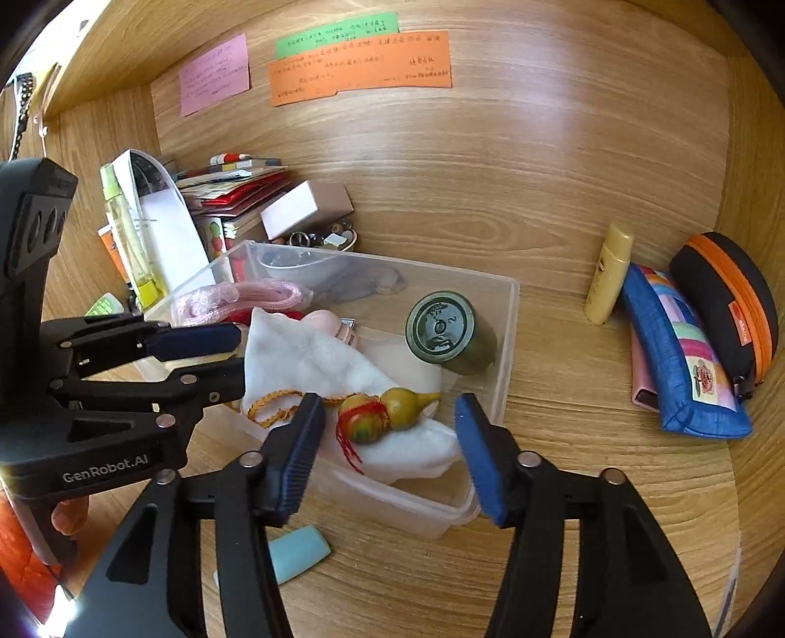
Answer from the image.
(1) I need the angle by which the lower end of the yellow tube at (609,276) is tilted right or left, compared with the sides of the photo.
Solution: 17° left
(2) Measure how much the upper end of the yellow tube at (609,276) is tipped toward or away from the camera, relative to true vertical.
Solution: 1° toward the camera
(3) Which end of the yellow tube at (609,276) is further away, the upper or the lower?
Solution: the lower end
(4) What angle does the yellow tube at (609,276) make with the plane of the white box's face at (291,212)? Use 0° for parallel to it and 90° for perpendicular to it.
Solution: 17°
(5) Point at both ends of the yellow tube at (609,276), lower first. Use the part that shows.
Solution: (592,324) and (622,227)
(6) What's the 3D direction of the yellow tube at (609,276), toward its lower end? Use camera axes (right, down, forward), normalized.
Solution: x=0.08, y=0.78, z=0.62
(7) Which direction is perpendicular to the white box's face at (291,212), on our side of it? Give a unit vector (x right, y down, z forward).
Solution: x=-0.35, y=0.35, z=-0.87
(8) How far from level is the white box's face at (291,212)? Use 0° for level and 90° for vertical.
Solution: 74°
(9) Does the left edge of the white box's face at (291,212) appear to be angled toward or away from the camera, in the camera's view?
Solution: away from the camera
